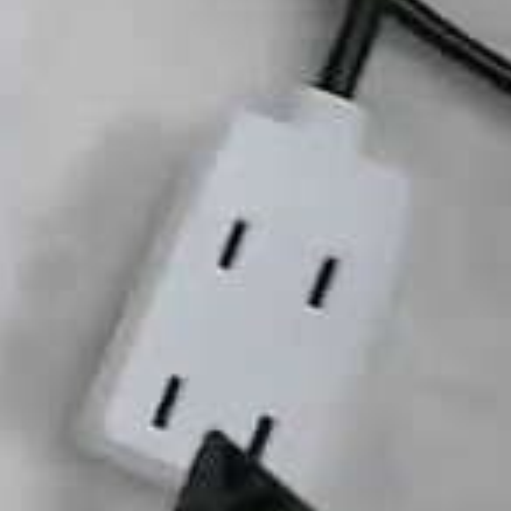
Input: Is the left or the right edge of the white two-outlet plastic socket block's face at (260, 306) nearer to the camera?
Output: Left.
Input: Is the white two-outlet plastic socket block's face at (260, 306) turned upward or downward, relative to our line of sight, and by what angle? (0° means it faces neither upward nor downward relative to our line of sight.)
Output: 0°.
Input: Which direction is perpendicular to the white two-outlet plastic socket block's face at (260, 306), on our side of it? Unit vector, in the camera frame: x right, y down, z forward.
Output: [0.25, -0.03, -0.97]
